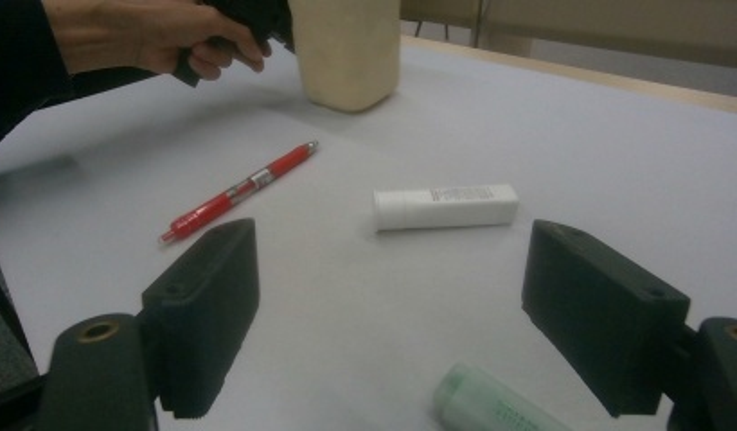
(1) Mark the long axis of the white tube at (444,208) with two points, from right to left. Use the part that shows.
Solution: (518,204) and (375,211)
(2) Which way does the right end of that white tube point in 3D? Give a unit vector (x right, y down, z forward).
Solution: x=1.00, y=-0.05, z=0.08
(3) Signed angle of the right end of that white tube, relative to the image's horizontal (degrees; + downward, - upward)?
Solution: -3
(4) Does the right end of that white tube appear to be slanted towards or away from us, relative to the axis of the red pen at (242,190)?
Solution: Towards
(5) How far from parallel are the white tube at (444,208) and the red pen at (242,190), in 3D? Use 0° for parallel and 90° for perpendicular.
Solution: 47°
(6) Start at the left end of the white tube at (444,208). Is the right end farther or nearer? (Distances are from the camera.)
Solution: Farther
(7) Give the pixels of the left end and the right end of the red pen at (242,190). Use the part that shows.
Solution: (159,242) and (317,143)
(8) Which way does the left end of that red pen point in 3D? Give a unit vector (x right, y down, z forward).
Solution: x=-0.61, y=0.53, z=-0.59
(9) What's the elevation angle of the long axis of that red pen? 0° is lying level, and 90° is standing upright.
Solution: 0°
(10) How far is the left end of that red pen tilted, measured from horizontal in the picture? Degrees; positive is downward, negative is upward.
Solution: 32
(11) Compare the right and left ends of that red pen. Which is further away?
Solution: Right
